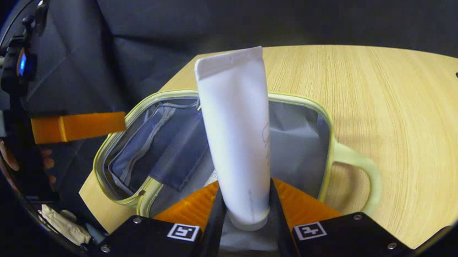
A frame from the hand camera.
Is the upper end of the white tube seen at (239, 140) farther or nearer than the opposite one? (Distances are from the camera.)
nearer
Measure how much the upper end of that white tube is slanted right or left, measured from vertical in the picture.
left by 6°
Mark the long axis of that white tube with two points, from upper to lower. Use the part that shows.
(231, 48) and (250, 231)
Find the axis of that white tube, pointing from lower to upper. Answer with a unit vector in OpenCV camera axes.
[-0.10, -0.92, -0.38]
